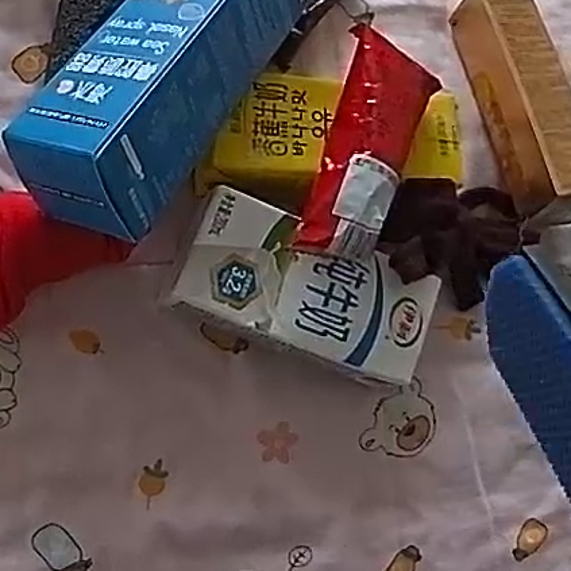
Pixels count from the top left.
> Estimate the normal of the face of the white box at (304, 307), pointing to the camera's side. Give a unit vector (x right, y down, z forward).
x=0.30, y=-0.11, z=-0.95
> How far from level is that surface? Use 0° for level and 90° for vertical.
4°
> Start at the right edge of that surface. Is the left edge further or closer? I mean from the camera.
Closer
